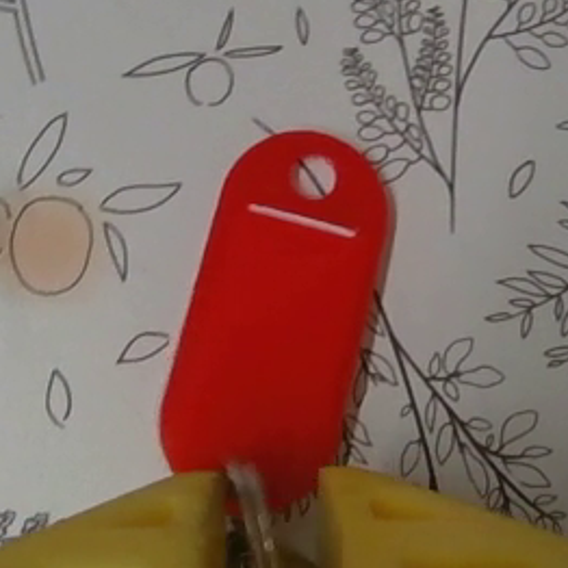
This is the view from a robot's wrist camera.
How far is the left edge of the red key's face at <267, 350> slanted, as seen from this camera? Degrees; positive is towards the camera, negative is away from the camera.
-3
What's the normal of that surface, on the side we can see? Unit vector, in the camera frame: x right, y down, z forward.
[-0.03, -0.08, -1.00]
